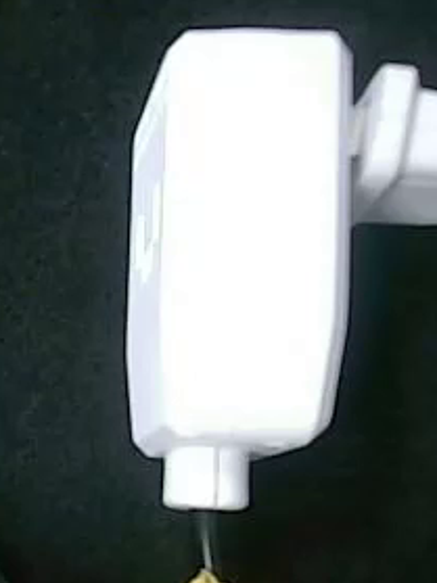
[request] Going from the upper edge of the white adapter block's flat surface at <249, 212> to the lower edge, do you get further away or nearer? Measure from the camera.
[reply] Nearer
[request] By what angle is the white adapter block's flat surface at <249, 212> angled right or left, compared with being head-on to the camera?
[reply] Right by 2°
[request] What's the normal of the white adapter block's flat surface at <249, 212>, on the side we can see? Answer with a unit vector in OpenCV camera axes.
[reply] [0.01, -0.27, -0.96]
